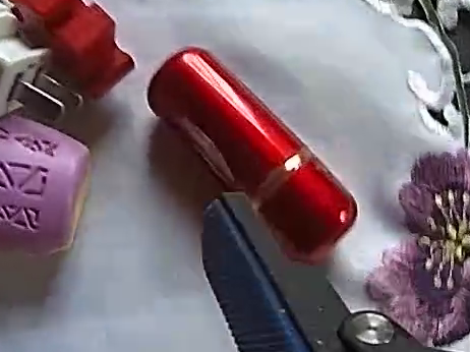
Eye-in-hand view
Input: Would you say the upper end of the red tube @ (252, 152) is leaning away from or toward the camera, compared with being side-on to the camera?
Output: Away from the camera.
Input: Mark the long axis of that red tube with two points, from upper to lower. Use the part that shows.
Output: (163, 63) and (339, 242)
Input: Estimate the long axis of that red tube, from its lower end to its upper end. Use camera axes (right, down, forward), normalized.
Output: x=-0.68, y=-0.70, z=0.22
